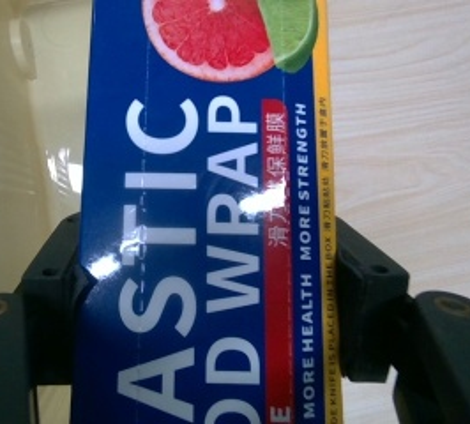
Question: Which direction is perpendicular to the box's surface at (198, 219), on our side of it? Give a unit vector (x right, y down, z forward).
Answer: x=0.18, y=-0.14, z=-0.97

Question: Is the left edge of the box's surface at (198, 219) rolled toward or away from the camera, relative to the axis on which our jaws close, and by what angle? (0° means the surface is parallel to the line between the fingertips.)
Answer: away by 1°

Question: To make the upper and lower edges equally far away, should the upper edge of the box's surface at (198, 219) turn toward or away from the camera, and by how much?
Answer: turn it toward the camera by 7°

